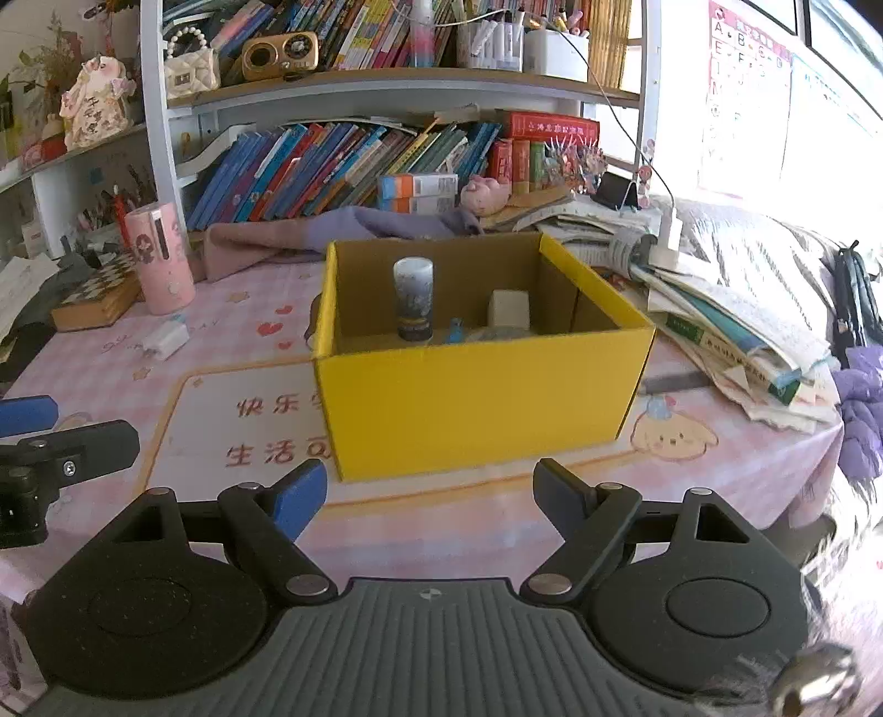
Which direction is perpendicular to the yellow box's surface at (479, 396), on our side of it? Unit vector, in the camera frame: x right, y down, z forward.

x=0.19, y=0.58, z=-0.79

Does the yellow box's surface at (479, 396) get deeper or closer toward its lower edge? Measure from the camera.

deeper

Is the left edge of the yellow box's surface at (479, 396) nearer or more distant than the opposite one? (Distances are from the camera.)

nearer

